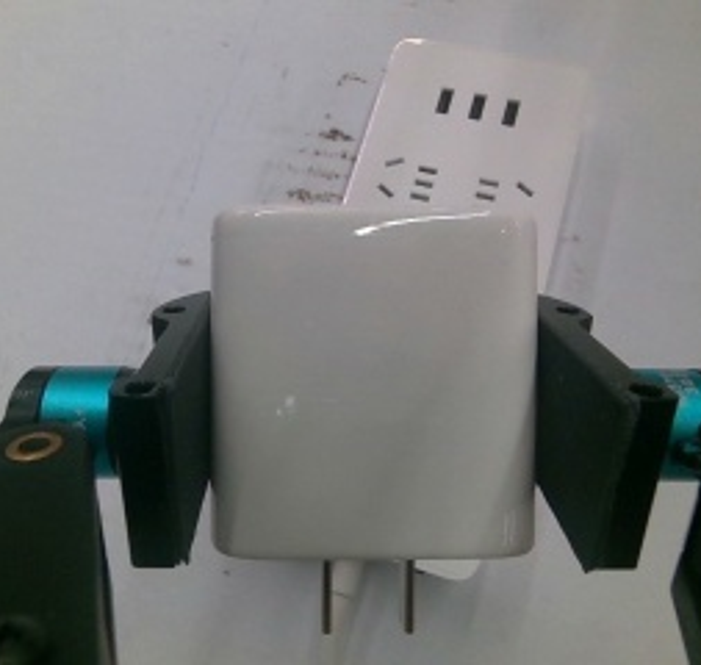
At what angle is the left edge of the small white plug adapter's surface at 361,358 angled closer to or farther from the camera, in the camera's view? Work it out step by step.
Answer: Normal (right, down, forward): [0.01, -0.02, -1.00]
Result: 2° closer
